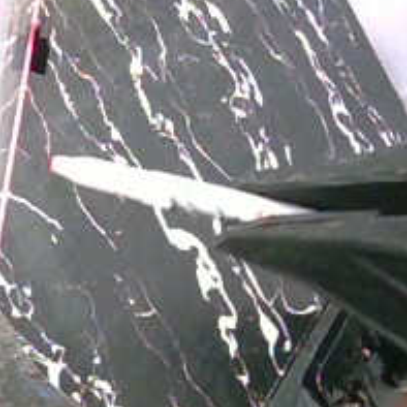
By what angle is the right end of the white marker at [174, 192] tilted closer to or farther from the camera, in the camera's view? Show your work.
Ends: right [307, 219]; left [50, 166]
Axis, left to right (right, down, forward): (0.96, 0.21, 0.17)
Result: Farther from the camera by 8 degrees
